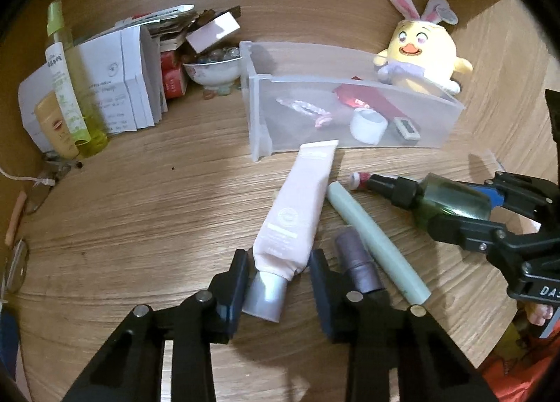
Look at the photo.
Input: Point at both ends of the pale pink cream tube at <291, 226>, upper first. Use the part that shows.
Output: <323, 135> and <256, 316>
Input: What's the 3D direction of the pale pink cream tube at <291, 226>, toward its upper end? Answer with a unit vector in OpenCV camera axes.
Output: x=0.32, y=-0.73, z=0.60
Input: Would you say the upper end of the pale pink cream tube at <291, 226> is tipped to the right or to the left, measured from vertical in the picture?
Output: right
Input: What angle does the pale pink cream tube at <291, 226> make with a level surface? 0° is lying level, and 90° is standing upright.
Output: 0°
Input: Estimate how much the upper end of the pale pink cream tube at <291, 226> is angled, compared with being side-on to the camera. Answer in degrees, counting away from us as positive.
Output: 40
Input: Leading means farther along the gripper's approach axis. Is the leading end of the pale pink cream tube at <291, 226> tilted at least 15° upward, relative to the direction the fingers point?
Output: yep
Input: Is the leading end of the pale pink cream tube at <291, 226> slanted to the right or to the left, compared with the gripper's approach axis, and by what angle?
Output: 23° right
